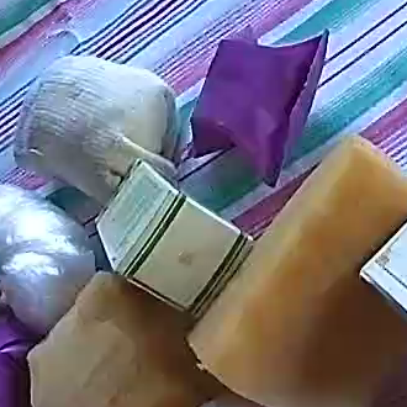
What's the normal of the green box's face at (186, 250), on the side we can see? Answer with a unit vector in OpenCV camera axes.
x=0.14, y=0.14, z=-0.98

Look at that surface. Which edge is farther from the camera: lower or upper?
lower

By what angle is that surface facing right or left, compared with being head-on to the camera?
right by 7°

